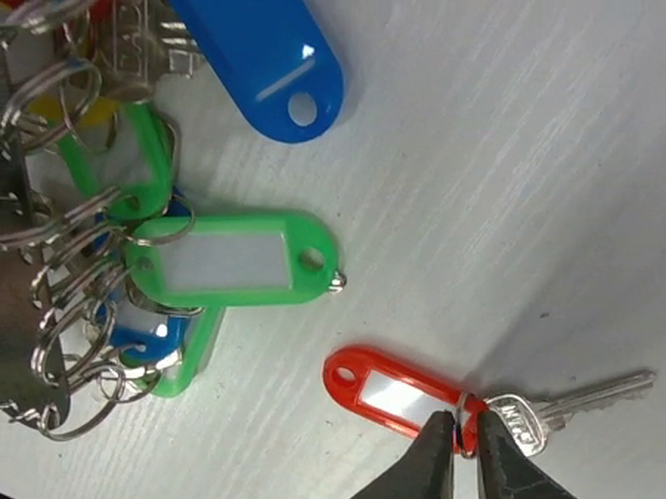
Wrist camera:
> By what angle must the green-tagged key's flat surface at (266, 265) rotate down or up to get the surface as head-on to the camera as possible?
Turn it up by 22 deg
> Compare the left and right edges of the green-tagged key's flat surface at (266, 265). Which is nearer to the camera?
The right edge
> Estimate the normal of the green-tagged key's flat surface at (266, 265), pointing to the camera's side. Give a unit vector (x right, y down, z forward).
[-0.18, 0.33, -0.93]
